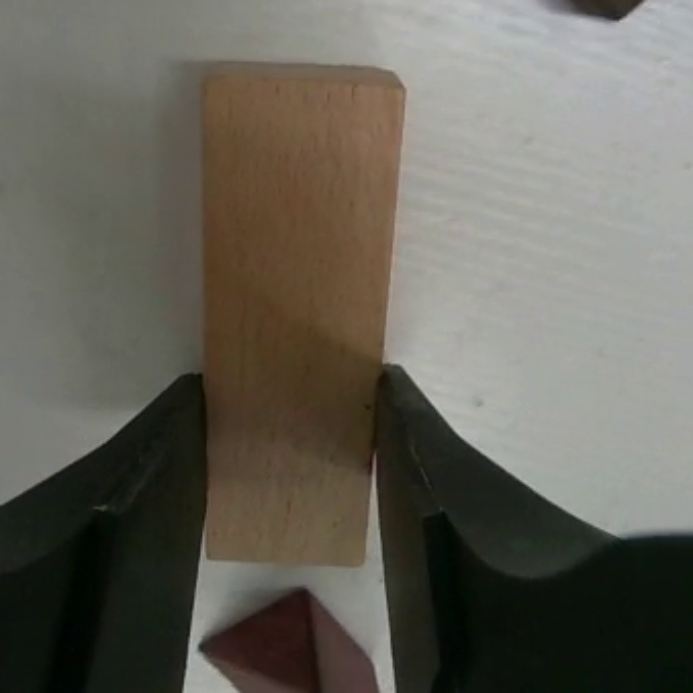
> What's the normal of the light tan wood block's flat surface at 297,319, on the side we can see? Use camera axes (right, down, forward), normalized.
(0.06, 0.47, -0.88)
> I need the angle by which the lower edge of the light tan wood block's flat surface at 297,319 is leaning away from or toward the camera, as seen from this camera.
26° away.
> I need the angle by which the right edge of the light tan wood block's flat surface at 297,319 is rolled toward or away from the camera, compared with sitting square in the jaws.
2° away.
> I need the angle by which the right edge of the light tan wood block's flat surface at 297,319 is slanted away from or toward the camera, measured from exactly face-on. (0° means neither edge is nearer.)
0°.
